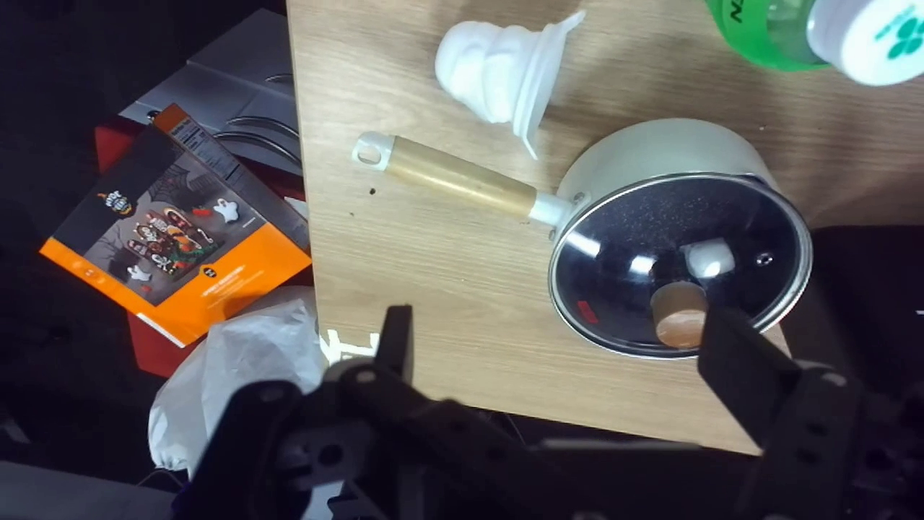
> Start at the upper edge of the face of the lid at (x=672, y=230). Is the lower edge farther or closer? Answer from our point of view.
farther
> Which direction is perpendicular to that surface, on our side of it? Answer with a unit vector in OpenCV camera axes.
[-0.13, 0.59, -0.79]
